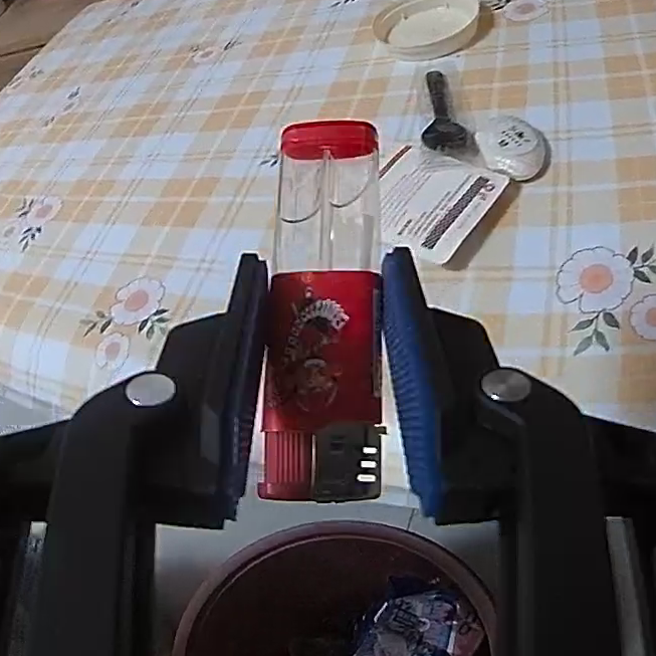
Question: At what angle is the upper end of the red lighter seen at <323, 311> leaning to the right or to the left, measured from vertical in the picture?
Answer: right by 2 deg

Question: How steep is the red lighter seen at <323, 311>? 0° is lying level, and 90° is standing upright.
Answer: 18 deg

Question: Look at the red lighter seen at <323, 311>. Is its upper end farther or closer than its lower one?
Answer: farther

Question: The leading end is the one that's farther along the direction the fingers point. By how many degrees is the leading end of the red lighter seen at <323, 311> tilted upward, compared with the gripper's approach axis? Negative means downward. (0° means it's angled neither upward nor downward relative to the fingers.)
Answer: 41

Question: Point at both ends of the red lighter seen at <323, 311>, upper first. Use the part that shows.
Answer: <331, 120> and <315, 501>

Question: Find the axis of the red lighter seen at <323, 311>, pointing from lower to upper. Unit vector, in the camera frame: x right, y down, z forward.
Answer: x=0.04, y=-0.97, z=0.25

